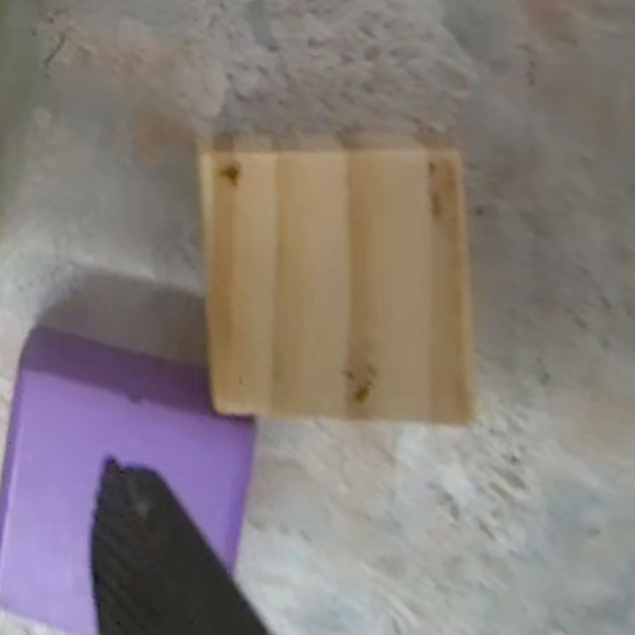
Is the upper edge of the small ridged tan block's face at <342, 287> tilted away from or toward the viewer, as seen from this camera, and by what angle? 15° toward
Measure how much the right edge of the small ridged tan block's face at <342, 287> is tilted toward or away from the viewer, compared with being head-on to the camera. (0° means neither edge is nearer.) 8° away
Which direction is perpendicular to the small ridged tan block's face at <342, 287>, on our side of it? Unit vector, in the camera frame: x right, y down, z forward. [0.12, 0.28, -0.95]
